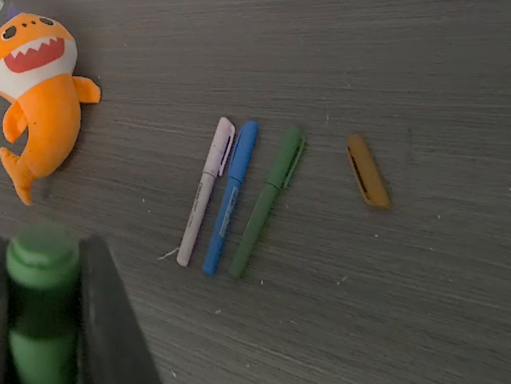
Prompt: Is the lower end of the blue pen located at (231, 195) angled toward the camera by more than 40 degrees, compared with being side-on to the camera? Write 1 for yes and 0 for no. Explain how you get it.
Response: Ends: lower (208, 275); upper (252, 120)
Axis, upper to lower (right, down, forward): [-0.31, 0.90, -0.30]
Result: 0

